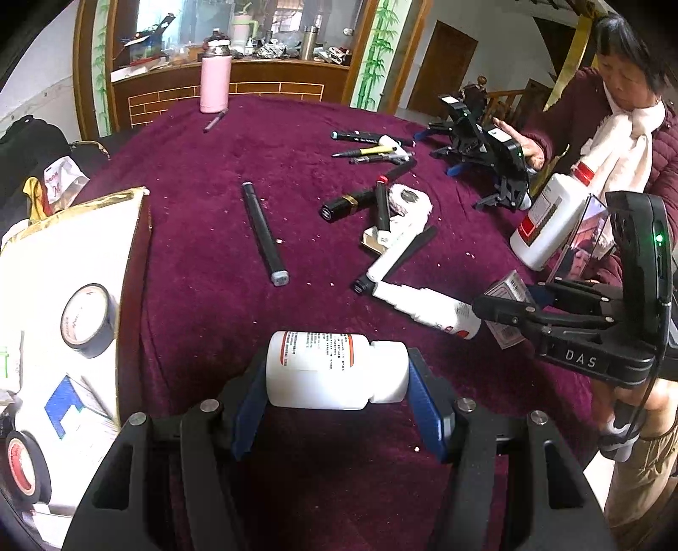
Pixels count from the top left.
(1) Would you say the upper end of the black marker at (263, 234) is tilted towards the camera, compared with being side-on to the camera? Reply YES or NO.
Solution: NO
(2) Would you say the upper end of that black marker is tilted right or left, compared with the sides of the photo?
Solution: Left
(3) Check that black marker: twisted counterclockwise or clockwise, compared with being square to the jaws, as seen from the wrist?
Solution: Counterclockwise
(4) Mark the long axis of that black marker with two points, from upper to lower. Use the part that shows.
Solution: (245, 181) and (282, 286)
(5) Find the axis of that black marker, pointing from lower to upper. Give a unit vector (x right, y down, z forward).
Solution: (-0.42, -0.75, 0.51)
